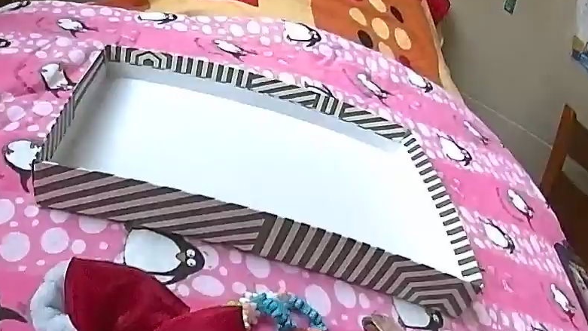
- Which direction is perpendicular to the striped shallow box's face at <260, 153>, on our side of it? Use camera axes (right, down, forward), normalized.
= x=0.35, y=-0.79, z=-0.50
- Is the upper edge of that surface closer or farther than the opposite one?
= Farther
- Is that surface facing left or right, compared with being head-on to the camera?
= Right
